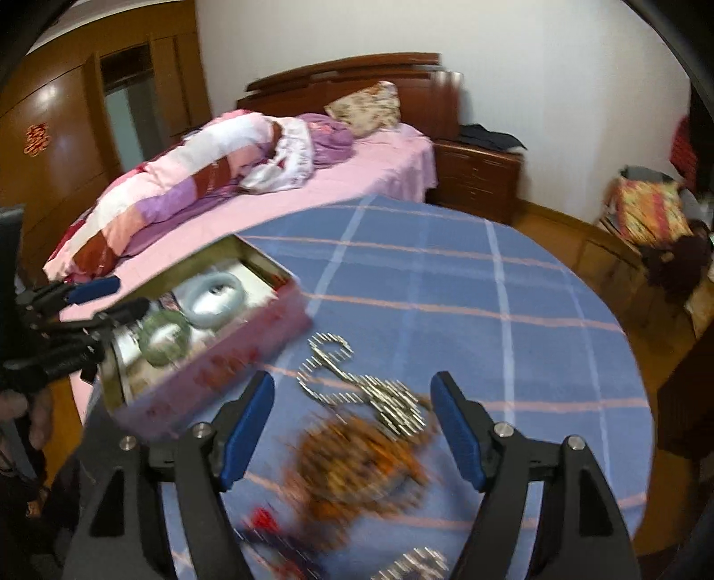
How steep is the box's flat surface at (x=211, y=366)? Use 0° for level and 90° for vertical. 89 degrees
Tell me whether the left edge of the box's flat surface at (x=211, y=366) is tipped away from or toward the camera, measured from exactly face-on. toward
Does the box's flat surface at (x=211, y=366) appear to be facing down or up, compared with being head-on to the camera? down
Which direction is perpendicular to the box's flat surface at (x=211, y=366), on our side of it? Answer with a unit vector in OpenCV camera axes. [0.73, 0.40, -0.56]
